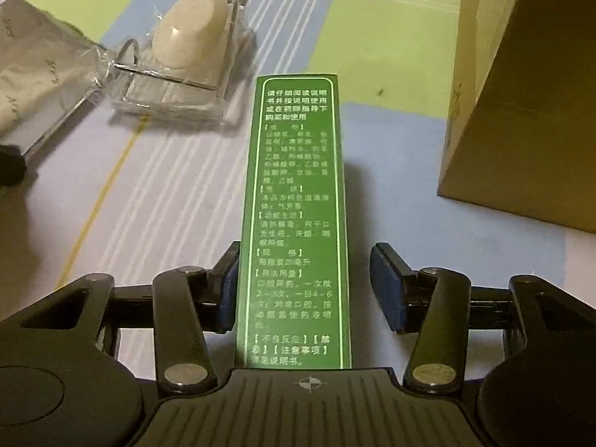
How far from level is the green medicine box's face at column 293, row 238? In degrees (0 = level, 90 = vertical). 0°.
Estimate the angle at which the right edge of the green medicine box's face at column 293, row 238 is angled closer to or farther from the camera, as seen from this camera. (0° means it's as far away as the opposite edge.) Closer to the camera by 3°.
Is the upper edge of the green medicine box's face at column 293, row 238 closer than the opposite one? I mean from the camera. Nope.
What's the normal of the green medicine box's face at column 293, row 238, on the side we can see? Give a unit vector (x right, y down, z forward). [-0.04, -0.39, -0.92]
